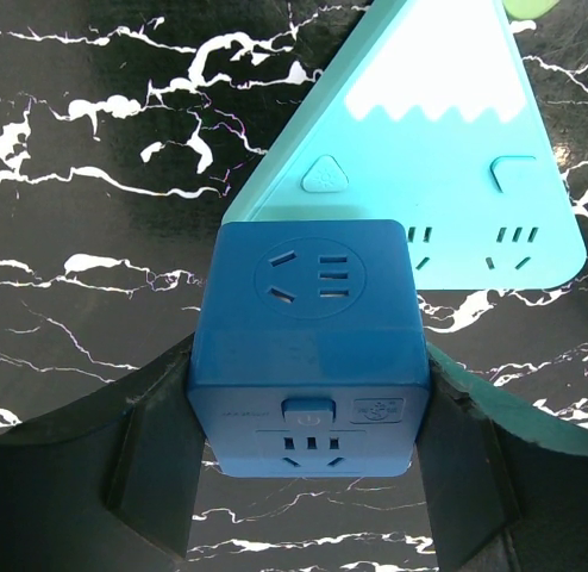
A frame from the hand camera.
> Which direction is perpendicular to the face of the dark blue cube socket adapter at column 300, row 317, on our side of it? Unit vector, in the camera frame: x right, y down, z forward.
(-0.06, -0.60, -0.80)
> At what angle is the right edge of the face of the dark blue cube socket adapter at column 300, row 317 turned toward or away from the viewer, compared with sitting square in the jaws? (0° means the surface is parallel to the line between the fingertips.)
Toward the viewer by 2 degrees.
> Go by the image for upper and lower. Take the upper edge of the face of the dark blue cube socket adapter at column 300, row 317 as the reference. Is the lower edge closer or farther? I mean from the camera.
Closer.
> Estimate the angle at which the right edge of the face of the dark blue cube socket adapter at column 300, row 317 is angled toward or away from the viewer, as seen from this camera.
Toward the viewer by 3 degrees.
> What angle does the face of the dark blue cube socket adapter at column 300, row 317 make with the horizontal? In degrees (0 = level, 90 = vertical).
67 degrees.
